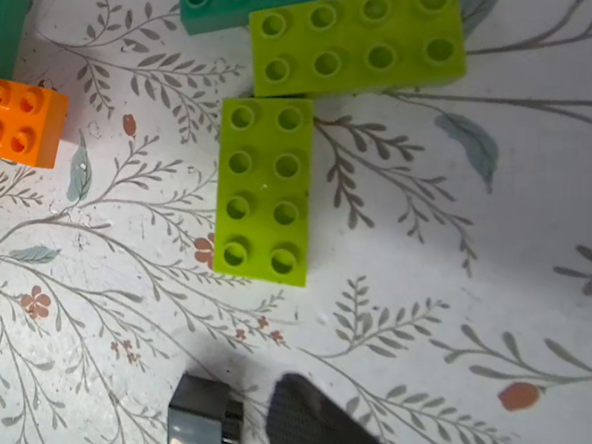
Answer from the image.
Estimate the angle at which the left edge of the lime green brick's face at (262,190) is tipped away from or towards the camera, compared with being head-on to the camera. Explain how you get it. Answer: Normal (right, down, forward): [0.06, 0.07, -1.00]
Result: 1 degree towards the camera
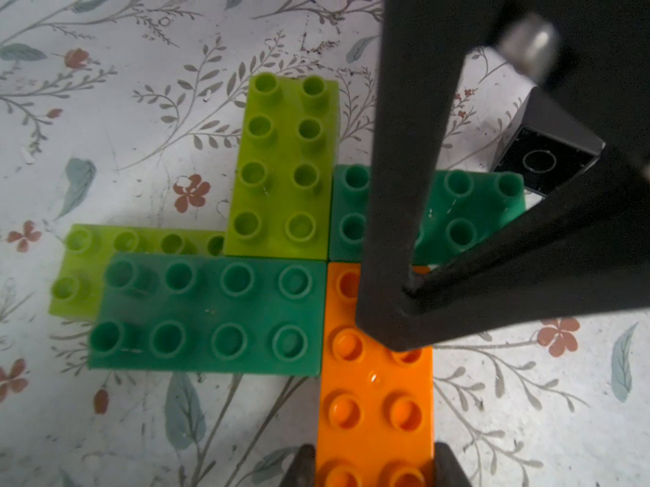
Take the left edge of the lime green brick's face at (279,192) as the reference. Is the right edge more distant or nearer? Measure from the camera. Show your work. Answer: Normal (right, down, forward): [-0.14, -0.37, -0.92]
Result: nearer
